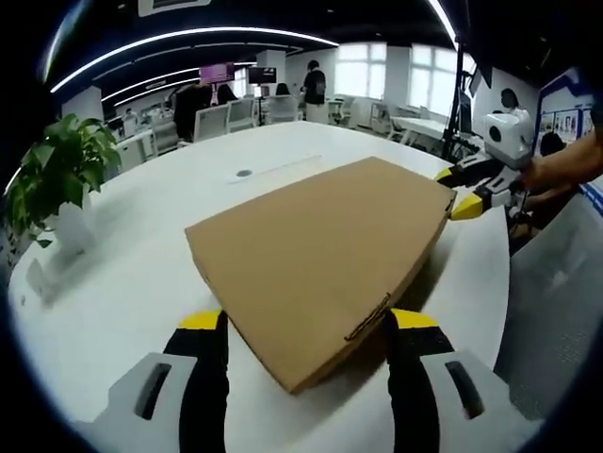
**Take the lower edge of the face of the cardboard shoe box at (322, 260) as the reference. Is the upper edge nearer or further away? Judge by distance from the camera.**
further away

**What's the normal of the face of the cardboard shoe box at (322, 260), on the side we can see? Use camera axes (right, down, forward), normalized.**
[-0.02, -0.77, -0.64]

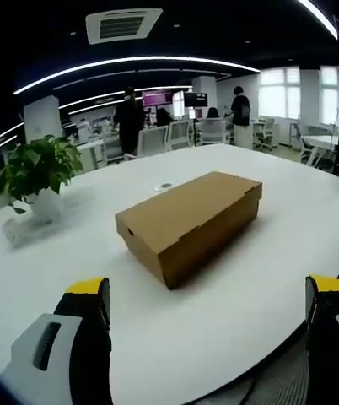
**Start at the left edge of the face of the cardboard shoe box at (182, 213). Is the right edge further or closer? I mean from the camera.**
closer

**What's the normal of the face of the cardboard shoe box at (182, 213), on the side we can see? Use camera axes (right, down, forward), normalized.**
[-0.15, -0.87, -0.46]

